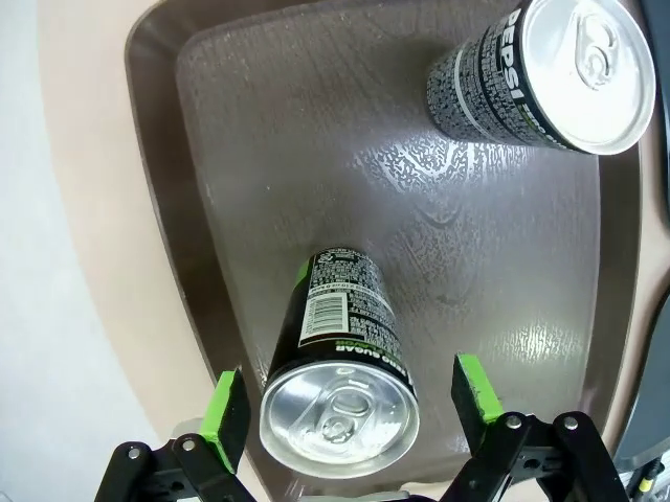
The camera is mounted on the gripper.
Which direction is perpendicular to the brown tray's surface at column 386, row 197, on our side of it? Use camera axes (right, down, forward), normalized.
(-0.01, 0.30, -0.95)
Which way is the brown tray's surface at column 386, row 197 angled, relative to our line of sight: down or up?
down
